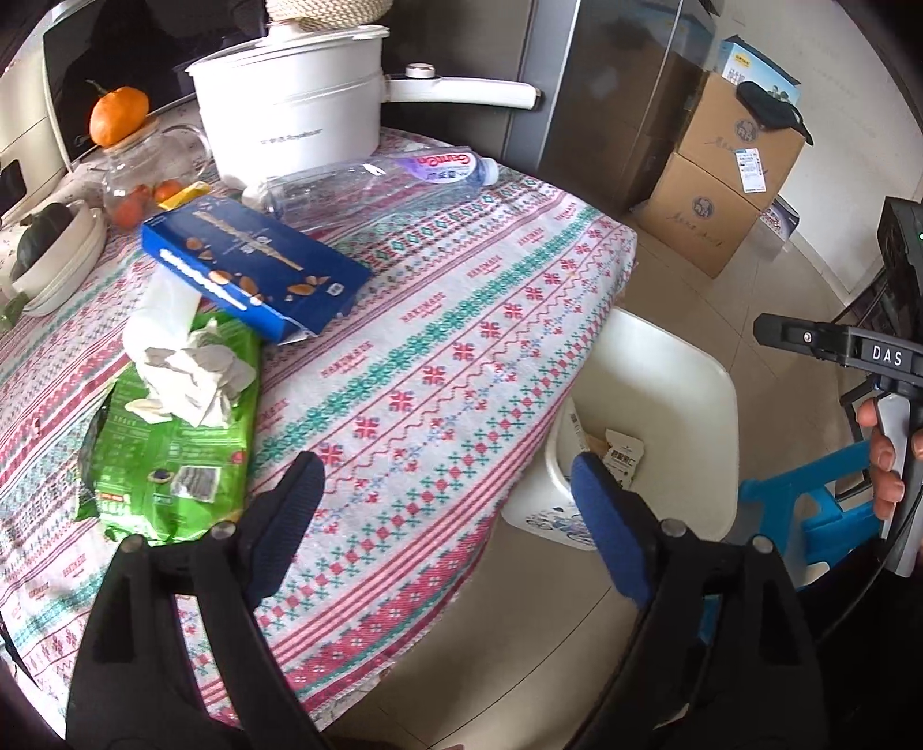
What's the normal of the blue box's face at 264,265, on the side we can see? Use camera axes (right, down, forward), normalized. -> [0.47, -0.58, -0.67]
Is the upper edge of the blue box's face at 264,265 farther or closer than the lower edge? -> Farther.
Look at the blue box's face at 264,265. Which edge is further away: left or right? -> Right.
